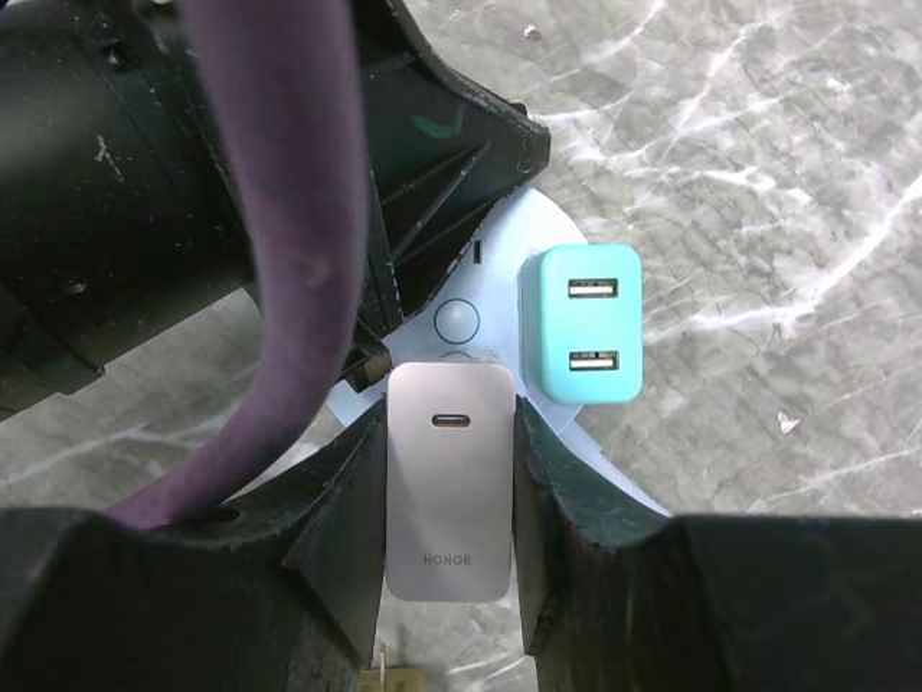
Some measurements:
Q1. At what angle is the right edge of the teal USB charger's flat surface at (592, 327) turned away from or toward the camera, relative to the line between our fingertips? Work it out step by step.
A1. Normal (right, down, forward): x=-0.05, y=0.01, z=-1.00
Line between the fingertips: x=1.00, y=0.00, z=-0.03
Result: 1 degree toward

